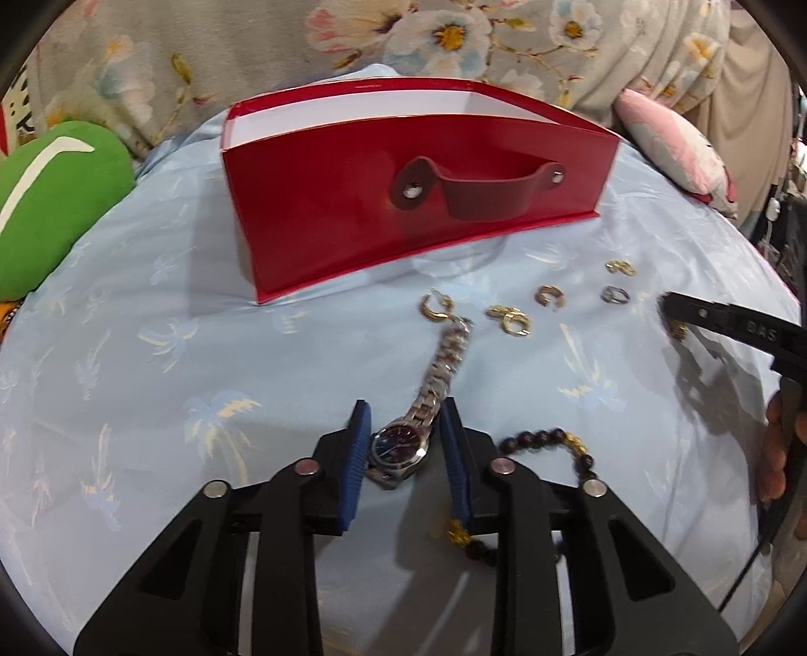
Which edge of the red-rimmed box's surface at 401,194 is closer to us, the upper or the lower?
upper

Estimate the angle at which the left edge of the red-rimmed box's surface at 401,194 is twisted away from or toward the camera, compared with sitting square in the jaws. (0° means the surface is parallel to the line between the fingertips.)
26° toward

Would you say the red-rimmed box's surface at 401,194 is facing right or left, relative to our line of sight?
right

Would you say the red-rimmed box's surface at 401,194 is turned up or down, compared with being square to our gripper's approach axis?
down

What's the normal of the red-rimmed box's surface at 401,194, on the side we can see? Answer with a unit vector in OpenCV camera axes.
[0.44, 0.70, -0.56]

